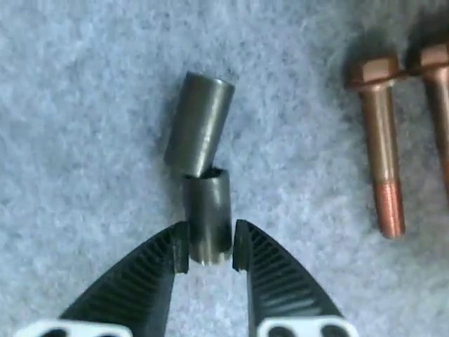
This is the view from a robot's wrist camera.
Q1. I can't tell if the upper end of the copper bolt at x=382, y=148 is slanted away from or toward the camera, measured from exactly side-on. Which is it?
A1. Toward.

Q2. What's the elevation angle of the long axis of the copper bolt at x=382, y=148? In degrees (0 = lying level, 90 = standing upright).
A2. 1°.

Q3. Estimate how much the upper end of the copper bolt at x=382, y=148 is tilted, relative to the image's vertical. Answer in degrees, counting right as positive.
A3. -7

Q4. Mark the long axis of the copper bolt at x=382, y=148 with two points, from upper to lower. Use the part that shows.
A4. x=371, y=60 and x=393, y=238

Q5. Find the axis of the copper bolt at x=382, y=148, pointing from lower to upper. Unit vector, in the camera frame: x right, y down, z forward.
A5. (-0.26, -0.92, -0.29)

